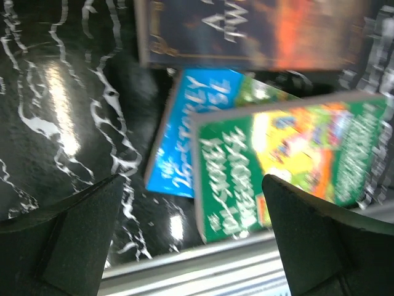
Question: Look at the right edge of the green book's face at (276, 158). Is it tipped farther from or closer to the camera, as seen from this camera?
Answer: farther from the camera

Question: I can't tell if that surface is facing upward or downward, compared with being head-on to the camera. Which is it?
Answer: downward

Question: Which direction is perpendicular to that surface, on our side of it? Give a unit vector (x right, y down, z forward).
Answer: (0.26, 0.38, -0.89)

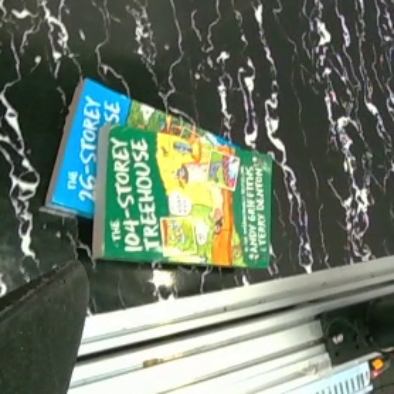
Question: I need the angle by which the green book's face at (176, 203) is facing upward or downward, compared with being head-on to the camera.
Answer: 11 degrees upward

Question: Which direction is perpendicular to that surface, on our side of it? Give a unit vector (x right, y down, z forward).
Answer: (0.52, -0.18, -0.84)

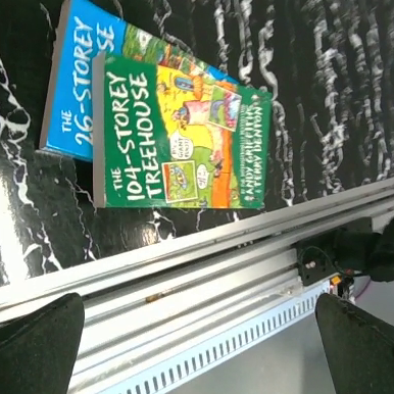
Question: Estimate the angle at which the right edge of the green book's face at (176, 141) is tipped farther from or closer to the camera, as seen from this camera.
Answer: 34 degrees farther from the camera

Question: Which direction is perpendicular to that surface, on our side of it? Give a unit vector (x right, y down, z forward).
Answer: (0.59, 0.02, -0.80)

